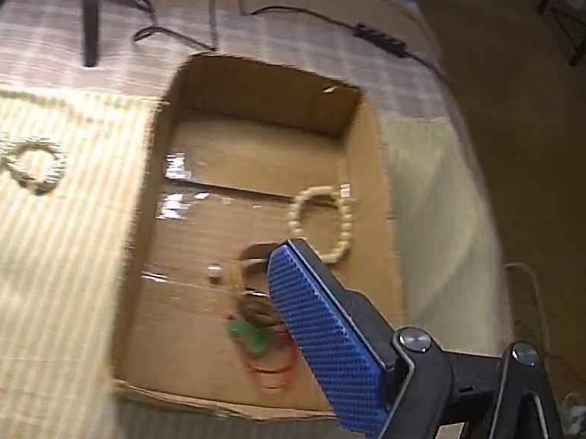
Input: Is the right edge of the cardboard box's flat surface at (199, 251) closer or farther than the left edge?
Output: farther
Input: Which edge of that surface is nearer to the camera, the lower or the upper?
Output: the lower edge
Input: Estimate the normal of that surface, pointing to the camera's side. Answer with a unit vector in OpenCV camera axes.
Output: [0.33, -0.47, -0.82]
